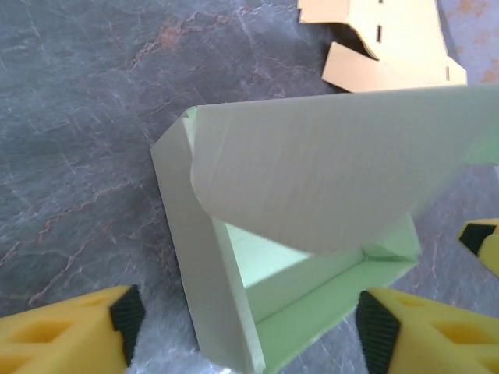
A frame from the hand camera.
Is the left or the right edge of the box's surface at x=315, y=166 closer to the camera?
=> the right edge
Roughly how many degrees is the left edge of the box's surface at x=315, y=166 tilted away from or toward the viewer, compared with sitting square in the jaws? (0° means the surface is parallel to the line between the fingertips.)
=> 45 degrees away from the viewer
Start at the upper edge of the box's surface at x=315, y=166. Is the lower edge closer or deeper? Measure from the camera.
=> closer
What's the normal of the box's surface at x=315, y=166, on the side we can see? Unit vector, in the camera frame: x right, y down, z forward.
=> (-0.72, -0.20, -0.67)
